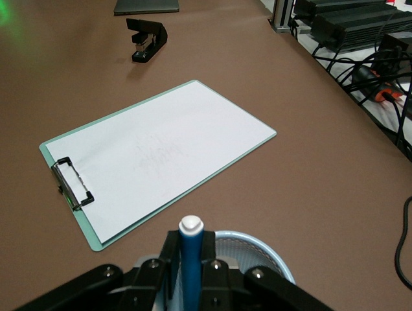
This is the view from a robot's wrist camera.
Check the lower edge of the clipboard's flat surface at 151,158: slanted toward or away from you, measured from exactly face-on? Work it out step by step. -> Normal (right, down, forward): x=0.00, y=-0.70, z=-0.72
Result: Toward.
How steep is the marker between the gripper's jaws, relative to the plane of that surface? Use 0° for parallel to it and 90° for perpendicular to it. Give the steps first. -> Ends: lower 190,310; upper 190,215
Axis, upper to lower (right, down, forward): x=-0.01, y=0.99, z=0.13
Other normal: x=0.00, y=-0.70, z=-0.72
Result: 52 degrees.
